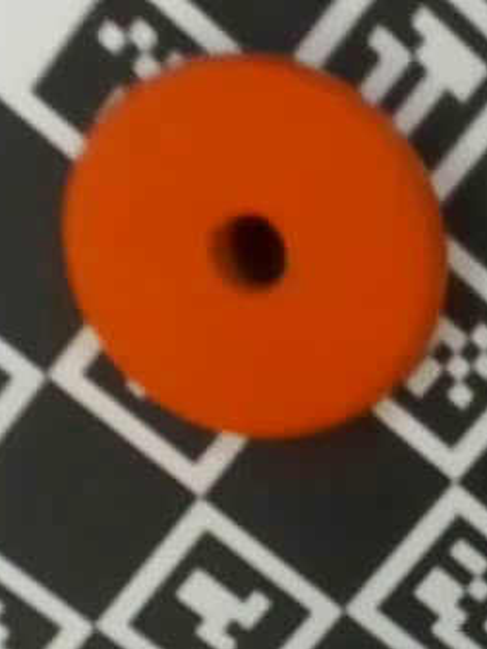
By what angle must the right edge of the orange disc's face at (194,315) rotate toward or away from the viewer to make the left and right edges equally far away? Turn it 15° away from the viewer
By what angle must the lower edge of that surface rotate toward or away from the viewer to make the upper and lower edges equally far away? Turn it 5° toward the viewer
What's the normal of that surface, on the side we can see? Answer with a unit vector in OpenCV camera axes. x=-0.23, y=0.08, z=-0.97
